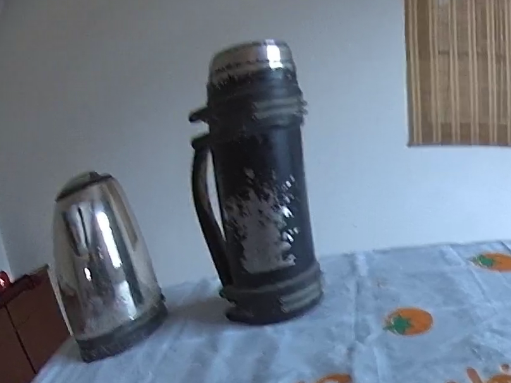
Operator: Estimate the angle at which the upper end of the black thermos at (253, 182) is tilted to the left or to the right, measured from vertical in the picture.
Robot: 6 deg left
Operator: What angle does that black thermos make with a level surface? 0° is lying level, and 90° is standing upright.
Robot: 89 deg
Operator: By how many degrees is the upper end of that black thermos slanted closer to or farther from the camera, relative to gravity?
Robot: 1 deg farther
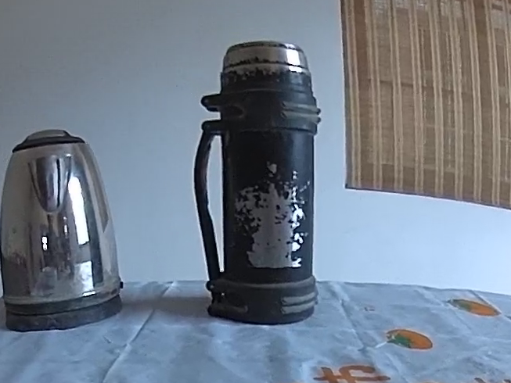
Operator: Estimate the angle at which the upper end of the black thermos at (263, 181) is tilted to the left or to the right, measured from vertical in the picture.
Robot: 4 deg right
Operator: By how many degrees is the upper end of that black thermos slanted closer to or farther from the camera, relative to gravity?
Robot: 0 deg
